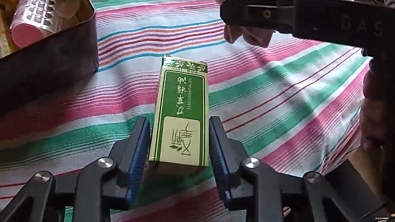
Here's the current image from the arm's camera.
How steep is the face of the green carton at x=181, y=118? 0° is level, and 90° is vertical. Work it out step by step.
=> Normal (right, down, forward): (0.25, -0.45, -0.86)
Up: (0.27, -0.42, -0.87)
Result: 2 degrees
